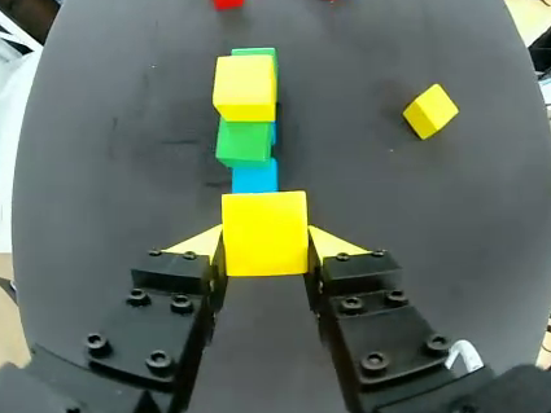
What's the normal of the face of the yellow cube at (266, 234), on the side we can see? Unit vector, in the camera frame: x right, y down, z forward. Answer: x=0.01, y=-0.21, z=-0.98
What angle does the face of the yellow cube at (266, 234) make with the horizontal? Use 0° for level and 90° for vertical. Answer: 12 degrees.
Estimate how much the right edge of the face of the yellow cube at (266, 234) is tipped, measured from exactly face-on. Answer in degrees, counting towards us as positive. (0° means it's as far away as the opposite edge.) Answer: 1
